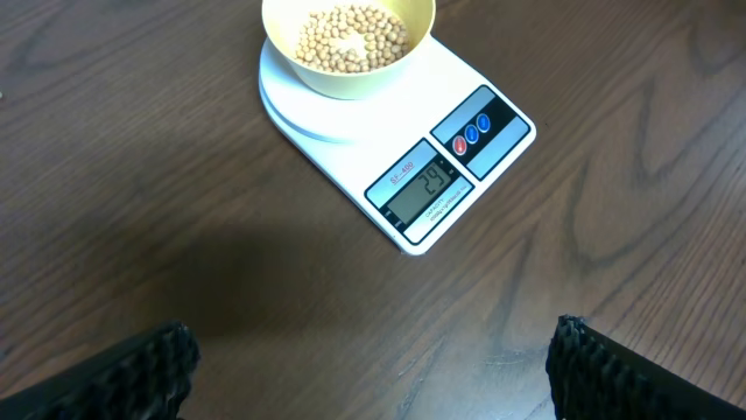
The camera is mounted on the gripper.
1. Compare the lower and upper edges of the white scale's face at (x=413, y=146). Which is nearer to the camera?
the lower edge
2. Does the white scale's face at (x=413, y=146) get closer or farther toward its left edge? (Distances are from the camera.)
closer
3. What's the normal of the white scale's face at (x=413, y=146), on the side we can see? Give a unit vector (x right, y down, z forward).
[0.10, -0.26, -0.96]
